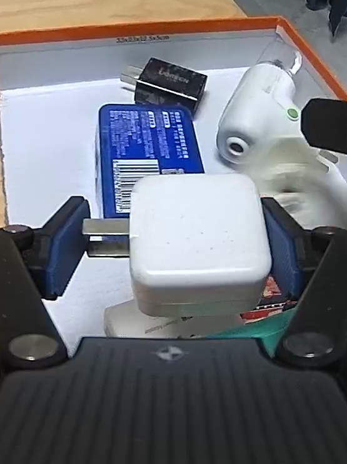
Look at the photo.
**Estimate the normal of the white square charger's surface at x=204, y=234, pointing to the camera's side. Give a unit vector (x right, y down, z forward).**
x=-0.03, y=-0.57, z=-0.82

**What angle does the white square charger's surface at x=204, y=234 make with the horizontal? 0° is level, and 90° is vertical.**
9 degrees

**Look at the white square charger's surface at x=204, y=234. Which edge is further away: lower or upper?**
Upper

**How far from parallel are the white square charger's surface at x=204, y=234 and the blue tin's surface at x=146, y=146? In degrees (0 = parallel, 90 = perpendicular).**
10 degrees

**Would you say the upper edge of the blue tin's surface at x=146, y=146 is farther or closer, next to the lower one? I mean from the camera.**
Farther

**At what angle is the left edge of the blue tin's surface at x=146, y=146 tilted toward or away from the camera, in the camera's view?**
Toward by 5 degrees

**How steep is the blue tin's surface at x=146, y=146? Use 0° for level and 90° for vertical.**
3 degrees

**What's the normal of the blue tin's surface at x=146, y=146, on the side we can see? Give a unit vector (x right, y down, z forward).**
x=0.11, y=-0.48, z=-0.87

